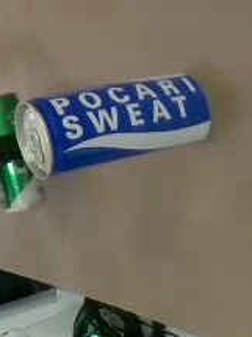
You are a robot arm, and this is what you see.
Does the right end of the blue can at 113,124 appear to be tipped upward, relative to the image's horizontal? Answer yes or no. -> Yes
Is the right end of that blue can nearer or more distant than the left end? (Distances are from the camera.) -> More distant
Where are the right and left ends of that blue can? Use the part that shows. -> 207,104 and 20,148
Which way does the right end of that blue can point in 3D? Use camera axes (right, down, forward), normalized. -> x=0.83, y=-0.25, z=0.50
